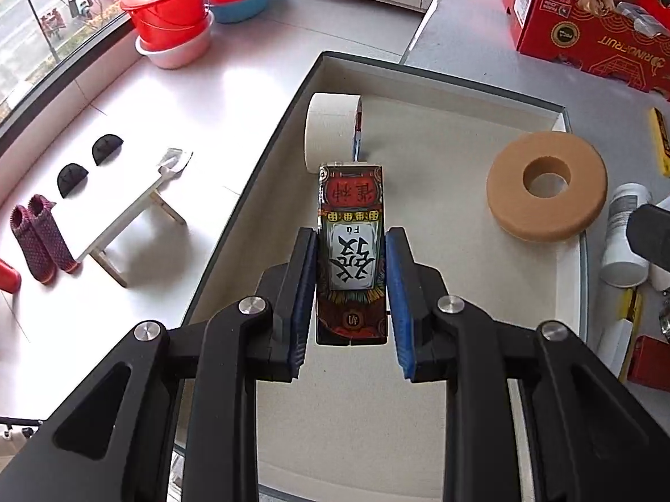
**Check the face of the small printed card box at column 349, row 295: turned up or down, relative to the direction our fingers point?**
Up

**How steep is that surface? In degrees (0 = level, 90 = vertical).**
19°

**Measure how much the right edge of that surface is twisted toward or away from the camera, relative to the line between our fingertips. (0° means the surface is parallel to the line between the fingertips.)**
1° away

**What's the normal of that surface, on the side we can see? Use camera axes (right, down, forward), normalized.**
x=-0.02, y=-0.07, z=-1.00

